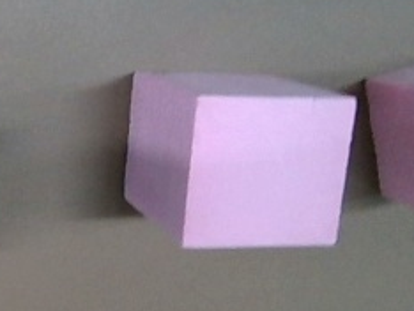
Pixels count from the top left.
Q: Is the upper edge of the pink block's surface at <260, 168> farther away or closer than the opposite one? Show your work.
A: Normal (right, down, forward): x=0.44, y=0.22, z=-0.87
Result: closer
